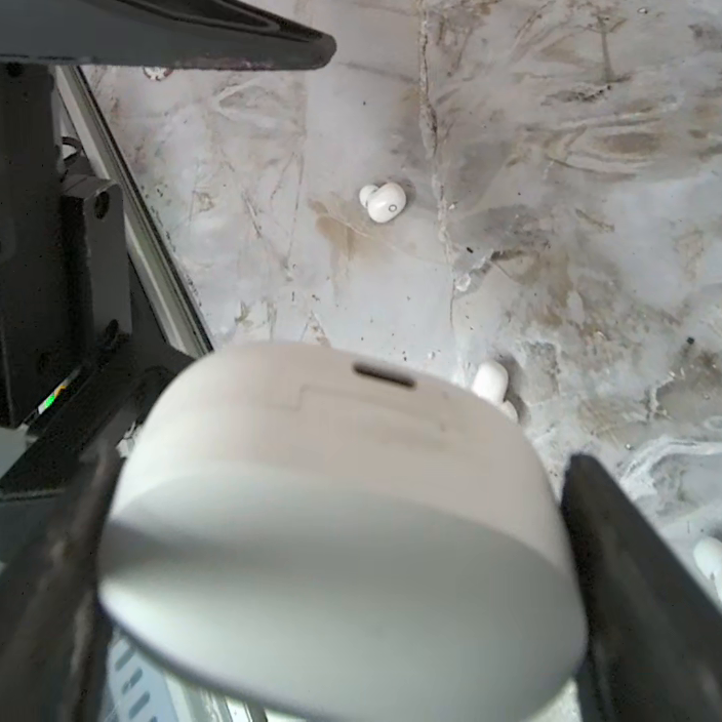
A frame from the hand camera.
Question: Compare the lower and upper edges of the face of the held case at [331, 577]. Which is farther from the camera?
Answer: the lower edge

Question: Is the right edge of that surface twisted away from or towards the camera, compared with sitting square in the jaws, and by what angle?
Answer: 6° towards the camera

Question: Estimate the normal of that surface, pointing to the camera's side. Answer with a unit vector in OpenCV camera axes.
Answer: [-0.06, 0.59, -0.81]

